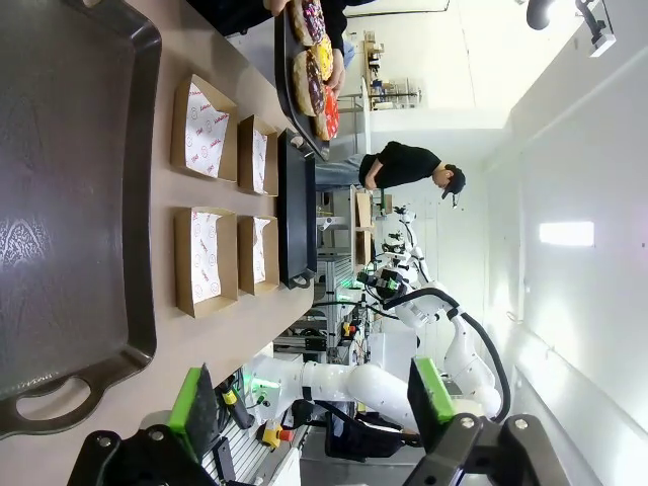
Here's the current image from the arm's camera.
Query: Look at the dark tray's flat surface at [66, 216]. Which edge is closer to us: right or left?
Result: The left edge
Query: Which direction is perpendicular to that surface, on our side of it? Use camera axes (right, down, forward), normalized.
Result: [0.97, -0.02, -0.23]
